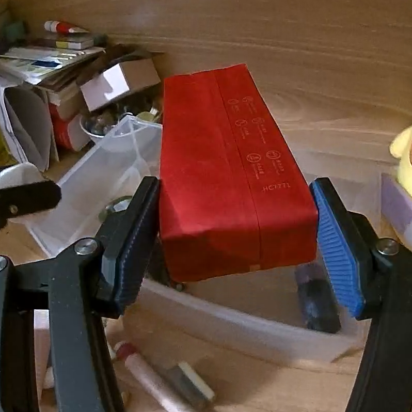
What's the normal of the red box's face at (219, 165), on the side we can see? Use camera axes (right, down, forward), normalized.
[-0.07, -0.65, -0.76]

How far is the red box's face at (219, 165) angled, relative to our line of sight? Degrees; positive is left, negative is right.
4

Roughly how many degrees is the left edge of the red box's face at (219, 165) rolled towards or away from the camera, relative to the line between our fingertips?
away by 1 degree

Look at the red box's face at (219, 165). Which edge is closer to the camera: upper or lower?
lower

